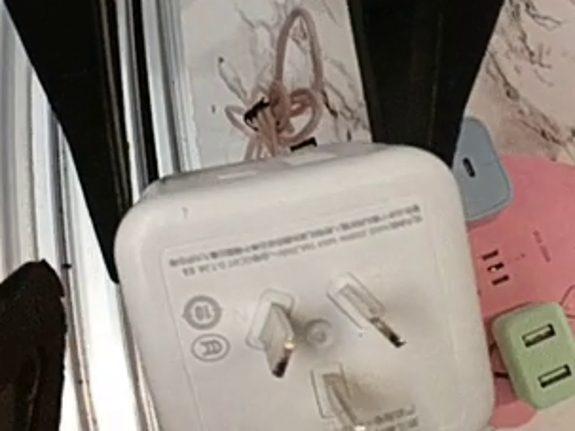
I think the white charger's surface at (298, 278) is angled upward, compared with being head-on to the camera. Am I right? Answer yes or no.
No.
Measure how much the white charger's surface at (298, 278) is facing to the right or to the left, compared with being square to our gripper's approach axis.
15° right.
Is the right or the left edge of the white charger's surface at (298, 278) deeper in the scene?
Right.
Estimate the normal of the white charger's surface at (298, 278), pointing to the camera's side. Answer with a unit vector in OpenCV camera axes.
(0.14, 0.08, -0.99)
